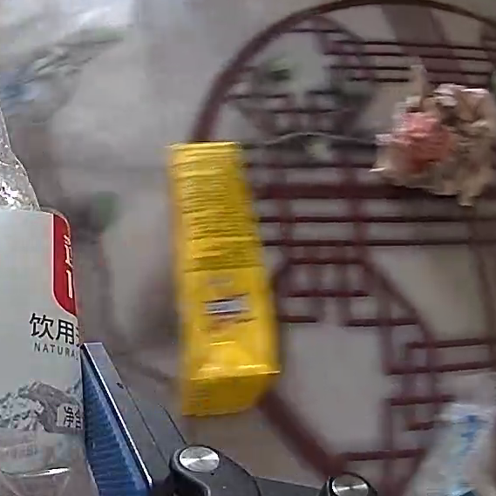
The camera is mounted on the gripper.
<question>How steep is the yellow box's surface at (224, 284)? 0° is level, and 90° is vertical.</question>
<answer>2°</answer>
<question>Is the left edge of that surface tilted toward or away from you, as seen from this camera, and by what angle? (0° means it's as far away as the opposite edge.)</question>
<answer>toward me by 5°</answer>
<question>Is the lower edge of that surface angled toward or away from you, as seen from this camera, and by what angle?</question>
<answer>toward me by 27°</answer>
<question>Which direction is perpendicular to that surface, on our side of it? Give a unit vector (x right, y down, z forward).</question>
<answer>[0.11, -0.51, -0.85]</answer>
